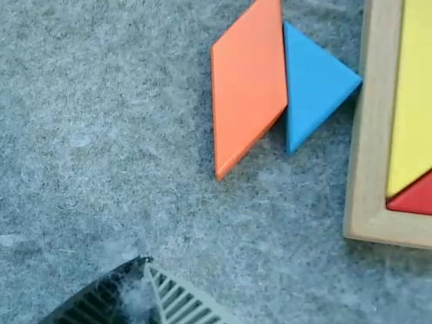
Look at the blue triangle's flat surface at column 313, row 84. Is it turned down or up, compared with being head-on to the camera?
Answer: up
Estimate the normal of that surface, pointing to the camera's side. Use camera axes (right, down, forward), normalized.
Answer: (-0.01, -0.28, -0.96)
